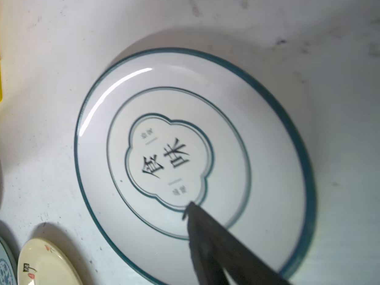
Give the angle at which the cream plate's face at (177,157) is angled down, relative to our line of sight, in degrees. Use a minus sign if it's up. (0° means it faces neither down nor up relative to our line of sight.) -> 14
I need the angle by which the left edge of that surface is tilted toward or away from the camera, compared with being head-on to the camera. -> 19° away from the camera
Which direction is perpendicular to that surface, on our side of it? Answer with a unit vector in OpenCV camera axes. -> [-0.27, 0.17, -0.95]
